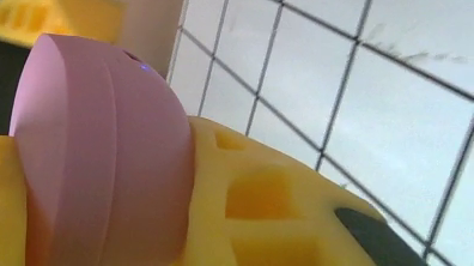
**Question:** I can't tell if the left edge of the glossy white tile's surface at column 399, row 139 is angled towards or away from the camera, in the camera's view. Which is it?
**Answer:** away

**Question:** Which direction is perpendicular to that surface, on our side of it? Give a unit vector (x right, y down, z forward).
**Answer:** (-0.85, 0.01, -0.53)

